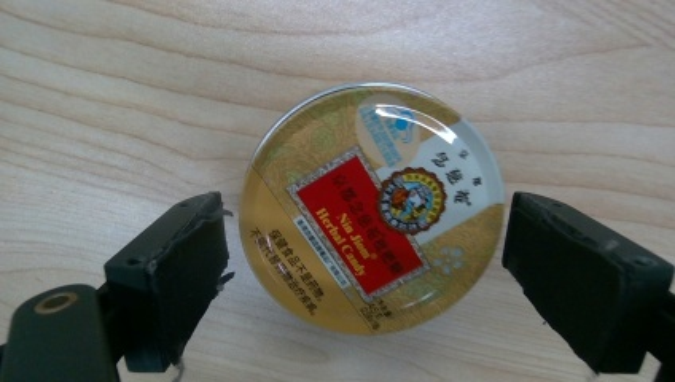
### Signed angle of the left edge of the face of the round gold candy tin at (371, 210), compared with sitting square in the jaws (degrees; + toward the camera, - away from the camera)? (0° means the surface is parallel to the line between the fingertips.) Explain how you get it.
Normal (right, down, forward): x=0.05, y=0.31, z=-0.95
Line between the fingertips: x=1.00, y=0.01, z=0.01
Result: 2

